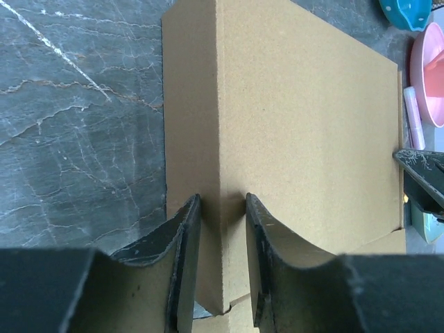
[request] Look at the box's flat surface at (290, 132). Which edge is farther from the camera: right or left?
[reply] Right
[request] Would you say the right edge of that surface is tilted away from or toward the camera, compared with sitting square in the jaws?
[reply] Away
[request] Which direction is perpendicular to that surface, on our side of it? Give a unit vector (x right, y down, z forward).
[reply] [0.63, -0.01, -0.78]
